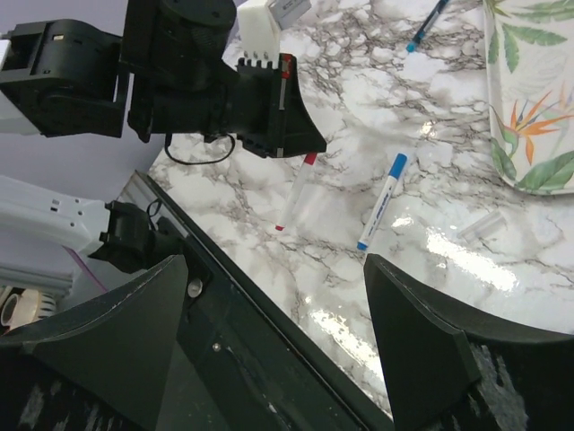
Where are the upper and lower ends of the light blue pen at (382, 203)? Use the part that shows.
(403, 154) and (361, 250)
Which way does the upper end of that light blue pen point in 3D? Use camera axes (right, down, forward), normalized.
[0.42, -0.90, 0.08]
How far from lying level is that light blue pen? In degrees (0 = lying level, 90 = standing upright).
0 degrees
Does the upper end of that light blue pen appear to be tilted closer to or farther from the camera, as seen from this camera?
farther from the camera
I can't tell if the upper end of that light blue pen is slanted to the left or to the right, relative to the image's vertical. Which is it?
to the right
